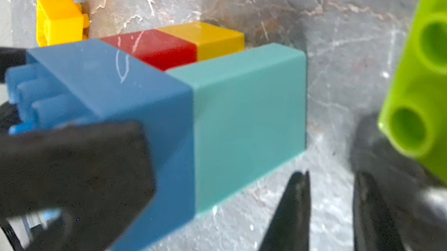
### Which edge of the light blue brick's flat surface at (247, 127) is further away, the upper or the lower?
the lower edge

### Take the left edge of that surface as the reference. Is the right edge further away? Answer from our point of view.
yes

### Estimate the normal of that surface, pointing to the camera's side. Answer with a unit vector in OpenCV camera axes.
x=0.56, y=0.32, z=-0.77

